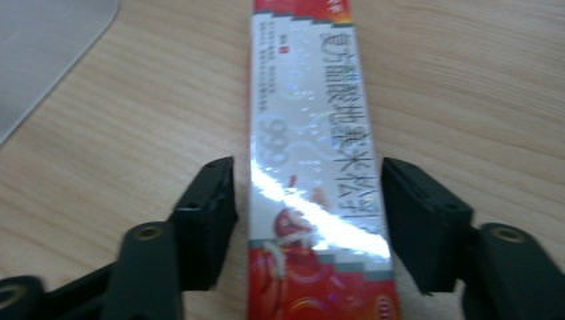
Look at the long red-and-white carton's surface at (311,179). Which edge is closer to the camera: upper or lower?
The lower edge.
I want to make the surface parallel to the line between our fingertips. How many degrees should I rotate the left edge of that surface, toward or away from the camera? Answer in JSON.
{"turn": "toward", "degrees": 2}
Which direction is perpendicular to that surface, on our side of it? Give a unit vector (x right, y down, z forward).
[-0.02, -0.38, -0.92]
